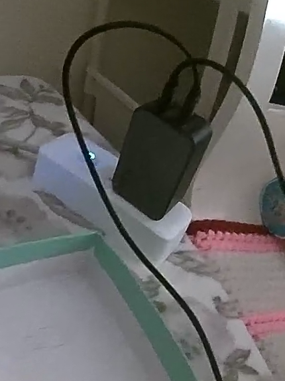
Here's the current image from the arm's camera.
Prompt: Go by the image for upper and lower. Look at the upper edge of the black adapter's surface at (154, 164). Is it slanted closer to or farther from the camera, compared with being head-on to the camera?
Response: closer to the camera

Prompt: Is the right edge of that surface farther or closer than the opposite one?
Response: closer

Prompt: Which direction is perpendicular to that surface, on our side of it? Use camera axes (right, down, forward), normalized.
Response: [-0.44, 0.40, -0.80]

